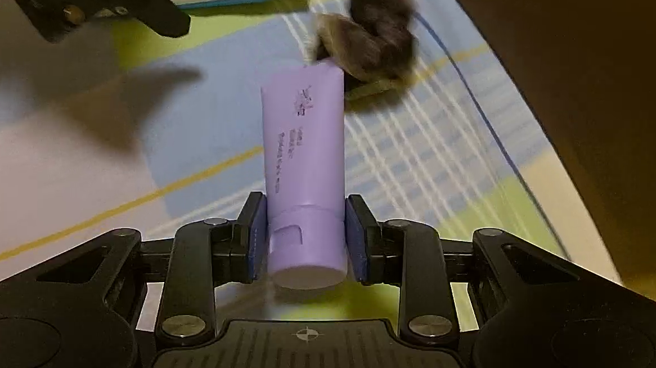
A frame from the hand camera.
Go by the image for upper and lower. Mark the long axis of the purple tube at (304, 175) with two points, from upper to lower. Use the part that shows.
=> (299, 60) and (310, 289)
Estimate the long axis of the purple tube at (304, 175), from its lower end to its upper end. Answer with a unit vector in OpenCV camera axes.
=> [-0.07, -0.87, 0.49]
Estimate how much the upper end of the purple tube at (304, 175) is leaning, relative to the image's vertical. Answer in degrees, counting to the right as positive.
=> -3
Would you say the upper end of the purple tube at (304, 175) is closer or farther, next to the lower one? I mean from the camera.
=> farther
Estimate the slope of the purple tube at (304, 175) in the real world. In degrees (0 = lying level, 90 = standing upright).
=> 14 degrees
